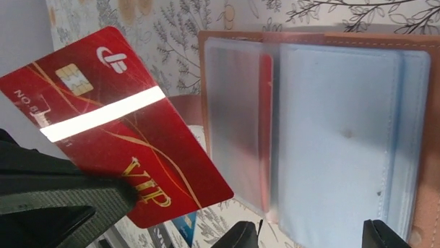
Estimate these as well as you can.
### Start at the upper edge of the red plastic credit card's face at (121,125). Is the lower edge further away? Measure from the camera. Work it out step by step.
Normal (right, down, forward): x=-0.19, y=0.50, z=-0.85
Result: yes

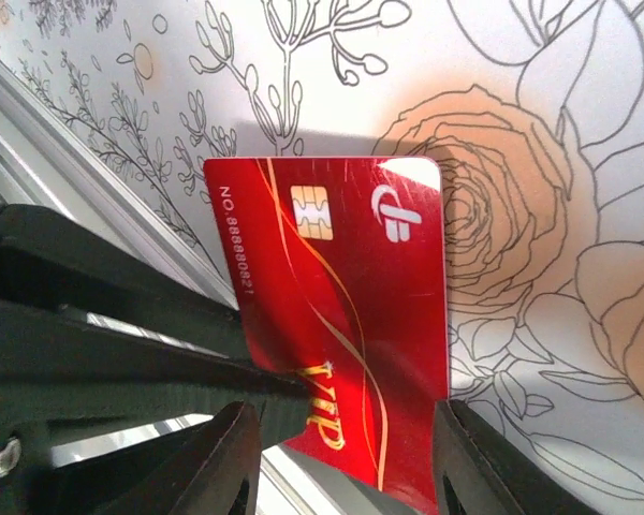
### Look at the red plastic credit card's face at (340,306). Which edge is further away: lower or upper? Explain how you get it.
Normal (right, down, forward): x=-0.55, y=0.39, z=-0.74
Result: lower

